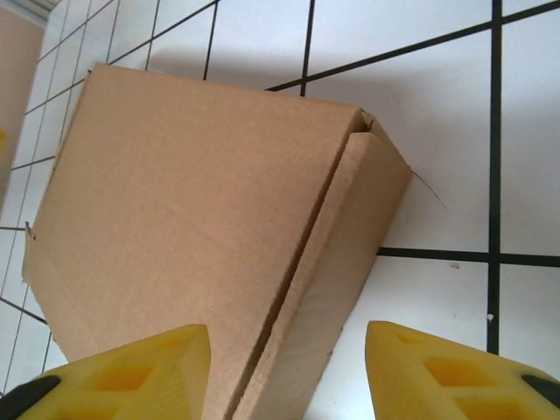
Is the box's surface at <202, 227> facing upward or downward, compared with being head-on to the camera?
upward
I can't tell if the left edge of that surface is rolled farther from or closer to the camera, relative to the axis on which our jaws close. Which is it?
farther from the camera
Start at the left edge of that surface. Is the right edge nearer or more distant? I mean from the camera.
nearer
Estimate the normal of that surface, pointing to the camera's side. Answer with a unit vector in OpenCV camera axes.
x=-0.59, y=-0.20, z=-0.78
